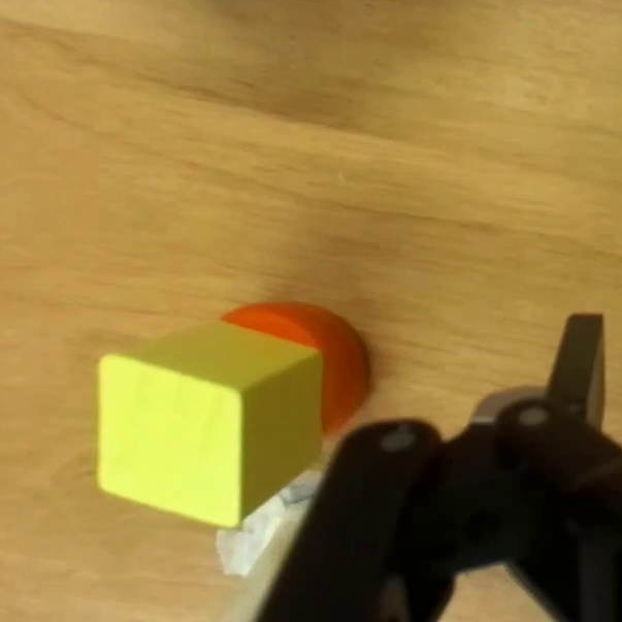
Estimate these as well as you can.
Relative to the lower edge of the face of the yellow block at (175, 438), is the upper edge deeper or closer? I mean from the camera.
Closer

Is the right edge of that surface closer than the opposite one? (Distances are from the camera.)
Yes

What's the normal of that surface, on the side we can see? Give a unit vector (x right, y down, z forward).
[-0.45, 0.19, -0.87]

